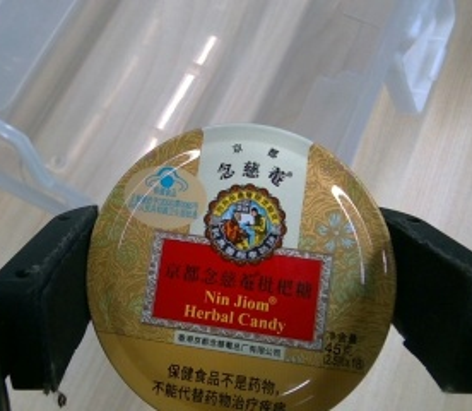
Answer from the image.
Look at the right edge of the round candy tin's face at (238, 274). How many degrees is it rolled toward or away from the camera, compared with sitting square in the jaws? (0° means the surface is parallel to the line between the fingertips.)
3 degrees toward.

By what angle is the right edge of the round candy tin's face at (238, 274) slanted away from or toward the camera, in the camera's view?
3 degrees away.

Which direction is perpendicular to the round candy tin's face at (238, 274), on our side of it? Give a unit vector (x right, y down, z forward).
x=0.05, y=-0.05, z=-1.00

